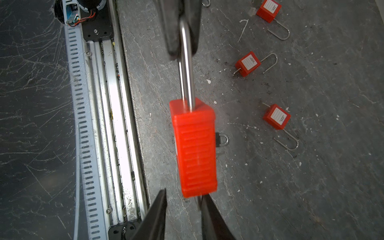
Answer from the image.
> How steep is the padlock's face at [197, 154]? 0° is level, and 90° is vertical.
25°
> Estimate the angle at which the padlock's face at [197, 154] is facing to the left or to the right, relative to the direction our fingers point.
7° right
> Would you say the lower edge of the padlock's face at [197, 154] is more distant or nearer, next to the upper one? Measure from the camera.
more distant
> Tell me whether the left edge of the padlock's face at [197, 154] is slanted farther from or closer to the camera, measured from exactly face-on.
closer
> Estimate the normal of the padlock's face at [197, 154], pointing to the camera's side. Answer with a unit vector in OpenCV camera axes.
x=0.18, y=0.30, z=-0.94
